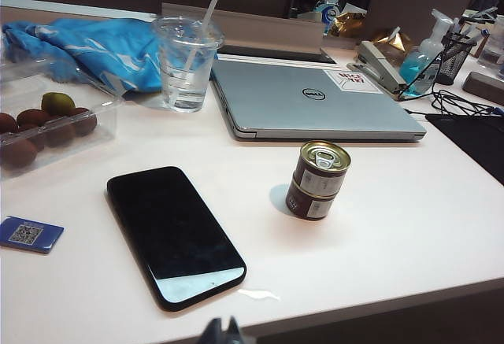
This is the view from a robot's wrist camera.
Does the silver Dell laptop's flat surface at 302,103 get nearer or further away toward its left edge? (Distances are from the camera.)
nearer
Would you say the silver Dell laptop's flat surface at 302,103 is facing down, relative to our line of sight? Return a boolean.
false
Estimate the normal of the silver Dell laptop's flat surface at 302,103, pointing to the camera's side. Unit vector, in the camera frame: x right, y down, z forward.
(0.19, -0.77, -0.61)
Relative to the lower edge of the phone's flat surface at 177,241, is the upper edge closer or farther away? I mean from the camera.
farther away
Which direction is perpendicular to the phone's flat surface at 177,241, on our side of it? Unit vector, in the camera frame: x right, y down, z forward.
(0.19, -0.76, -0.62)
